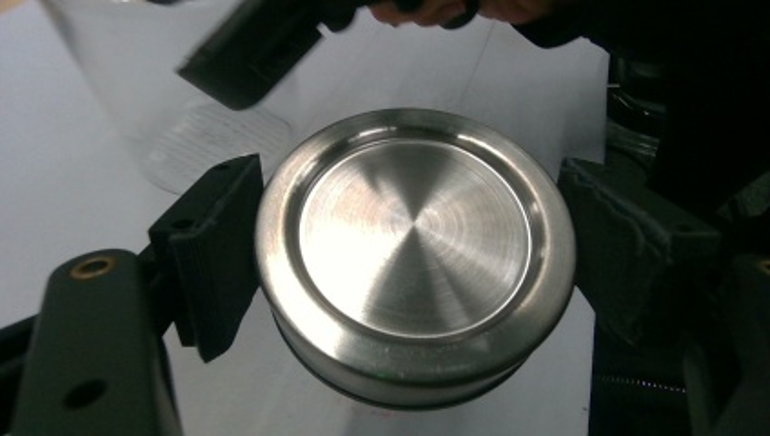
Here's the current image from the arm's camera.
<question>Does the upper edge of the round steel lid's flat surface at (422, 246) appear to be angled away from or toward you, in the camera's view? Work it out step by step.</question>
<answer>Normal (right, down, forward): [0.01, -0.52, -0.85]
Result: away</answer>
